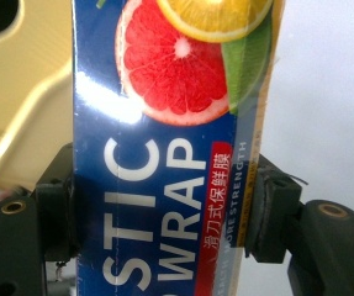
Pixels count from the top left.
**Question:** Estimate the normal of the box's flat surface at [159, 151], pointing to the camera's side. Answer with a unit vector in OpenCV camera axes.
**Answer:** x=0.04, y=0.22, z=-0.97

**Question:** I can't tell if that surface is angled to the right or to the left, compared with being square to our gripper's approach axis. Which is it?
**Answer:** To the left.

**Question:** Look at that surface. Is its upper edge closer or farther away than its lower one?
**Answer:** Closer.

